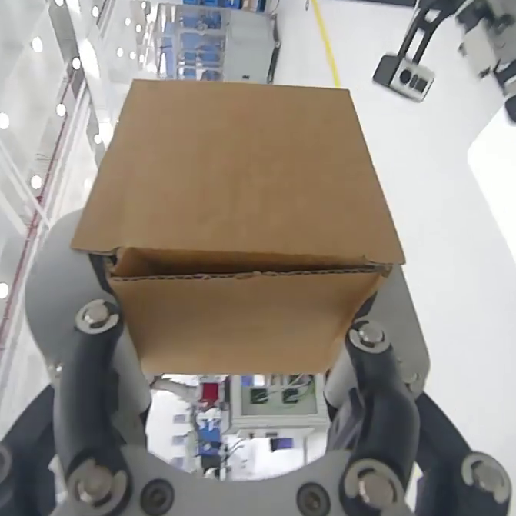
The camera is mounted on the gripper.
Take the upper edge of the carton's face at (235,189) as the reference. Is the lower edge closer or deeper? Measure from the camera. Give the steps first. Normal (right, down, forward): [0.10, -0.54, -0.84]
Result: Closer
